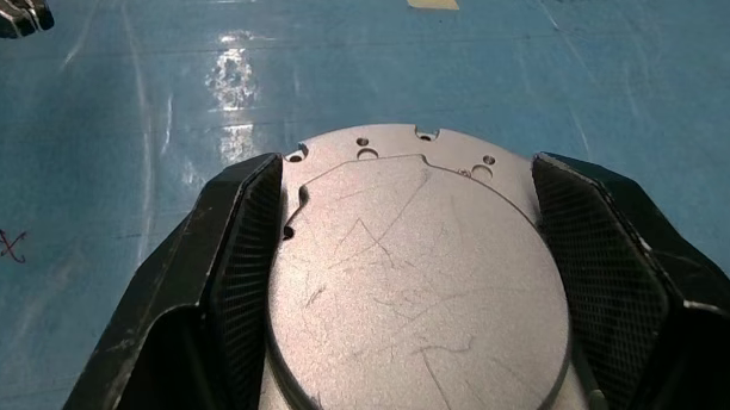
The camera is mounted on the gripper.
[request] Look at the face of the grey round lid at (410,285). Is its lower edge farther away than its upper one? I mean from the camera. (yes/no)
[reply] no
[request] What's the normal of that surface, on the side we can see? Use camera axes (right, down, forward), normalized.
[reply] (0.03, -0.59, -0.80)
